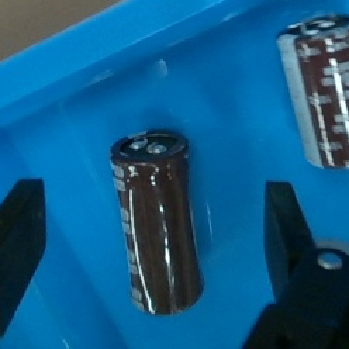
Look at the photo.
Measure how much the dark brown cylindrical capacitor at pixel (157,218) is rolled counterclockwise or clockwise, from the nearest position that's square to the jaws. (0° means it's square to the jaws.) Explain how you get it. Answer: Ends: lower (169,313); upper (146,132)
Axis, upper to lower (right, down, forward): x=0.12, y=0.92, z=0.37
Fingers: x=0.02, y=-0.36, z=0.93
Result: Counterclockwise by 5 degrees
